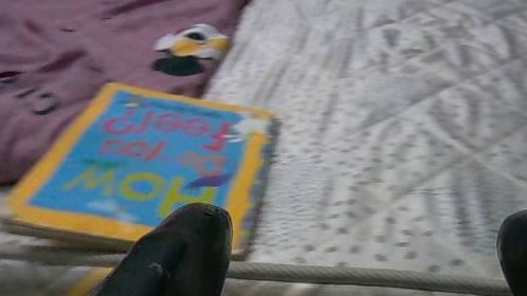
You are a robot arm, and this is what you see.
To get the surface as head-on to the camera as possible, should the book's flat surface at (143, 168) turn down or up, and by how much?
turn it down by 50°
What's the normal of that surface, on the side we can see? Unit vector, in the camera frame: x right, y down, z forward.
[0.09, -0.79, -0.61]
